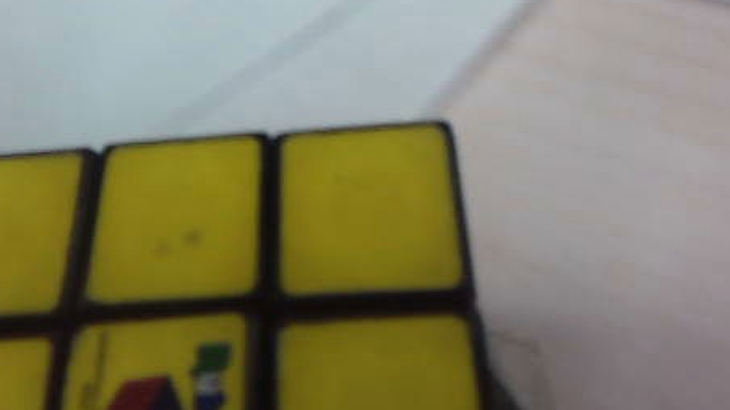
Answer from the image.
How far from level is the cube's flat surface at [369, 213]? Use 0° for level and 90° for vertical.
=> 11°
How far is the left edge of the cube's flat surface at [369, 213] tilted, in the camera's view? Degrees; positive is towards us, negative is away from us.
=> -7
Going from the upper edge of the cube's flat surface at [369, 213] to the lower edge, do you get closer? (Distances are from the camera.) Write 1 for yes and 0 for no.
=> 1
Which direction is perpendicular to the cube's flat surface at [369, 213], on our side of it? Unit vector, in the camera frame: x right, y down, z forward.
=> (-0.11, -0.43, -0.89)
